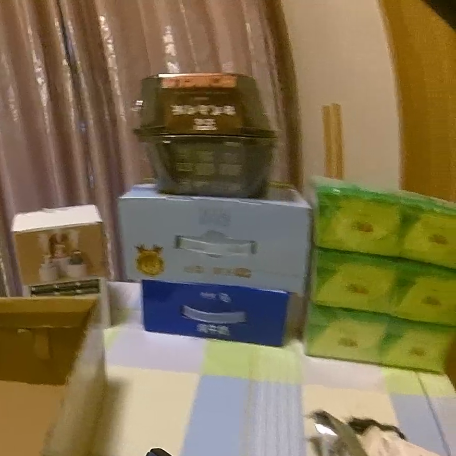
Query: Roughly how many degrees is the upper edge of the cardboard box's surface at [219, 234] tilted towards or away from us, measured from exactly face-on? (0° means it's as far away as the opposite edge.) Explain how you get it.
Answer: Normal (right, down, forward): [-0.01, 0.26, -0.97]
Result: towards by 16°
